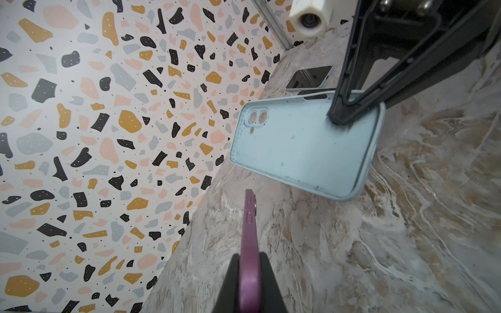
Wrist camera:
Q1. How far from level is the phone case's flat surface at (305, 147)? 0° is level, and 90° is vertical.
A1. 14 deg

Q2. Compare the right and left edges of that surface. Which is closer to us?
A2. Right

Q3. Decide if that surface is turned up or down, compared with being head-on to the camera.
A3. Up

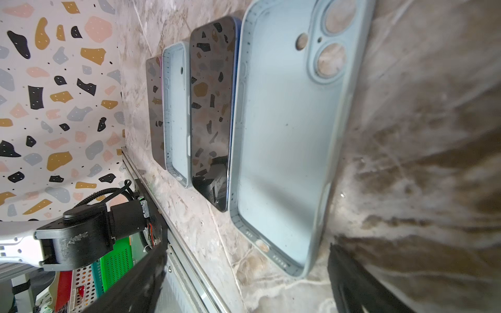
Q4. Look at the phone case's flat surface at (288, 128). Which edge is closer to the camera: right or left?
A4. Right

